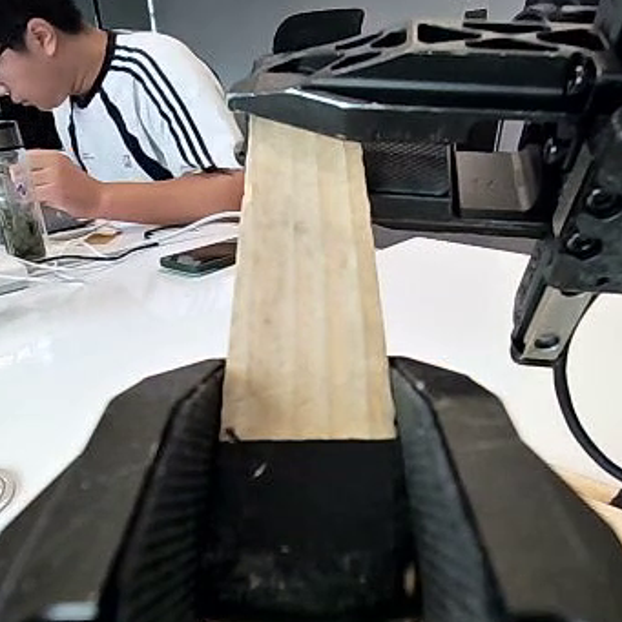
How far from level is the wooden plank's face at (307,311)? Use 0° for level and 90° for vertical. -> 29 degrees
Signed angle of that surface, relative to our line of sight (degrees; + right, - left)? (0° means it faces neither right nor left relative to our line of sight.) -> 3
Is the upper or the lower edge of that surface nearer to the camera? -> Lower
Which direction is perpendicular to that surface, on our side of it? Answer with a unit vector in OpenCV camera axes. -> [0.05, -0.64, -0.77]
